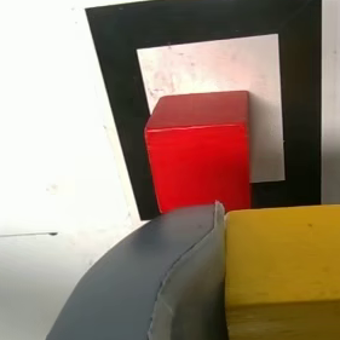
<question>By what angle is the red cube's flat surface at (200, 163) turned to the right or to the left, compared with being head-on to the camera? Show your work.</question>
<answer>Normal (right, down, forward): (-0.14, 0.43, -0.89)
Result: 6 degrees left</answer>
